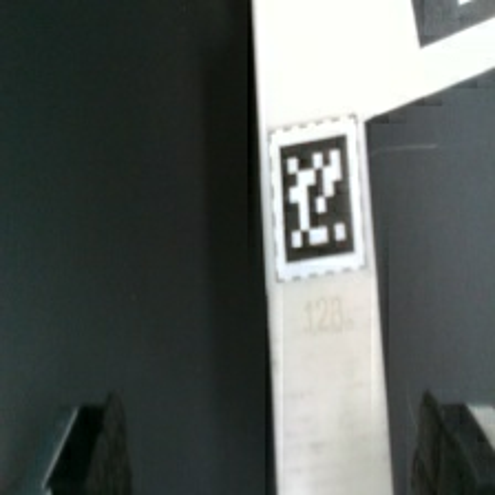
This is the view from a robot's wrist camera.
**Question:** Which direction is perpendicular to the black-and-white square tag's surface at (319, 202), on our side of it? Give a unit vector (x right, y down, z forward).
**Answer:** x=-0.06, y=-0.15, z=-0.99

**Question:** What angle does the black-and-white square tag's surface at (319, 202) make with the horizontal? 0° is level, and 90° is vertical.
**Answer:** 1°

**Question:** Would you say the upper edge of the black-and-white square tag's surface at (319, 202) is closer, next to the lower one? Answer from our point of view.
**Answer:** No

